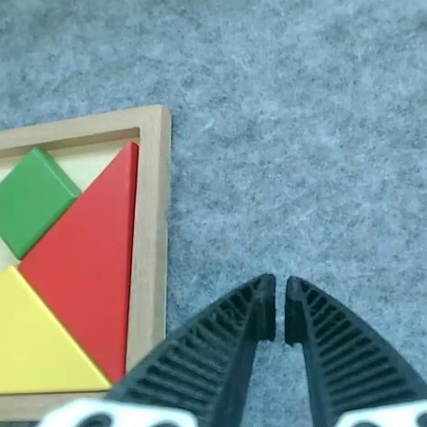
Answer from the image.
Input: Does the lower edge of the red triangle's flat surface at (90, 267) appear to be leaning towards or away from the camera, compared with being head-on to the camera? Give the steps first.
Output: Normal (right, down, forward): [-0.38, -0.23, -0.89]
Result: towards the camera
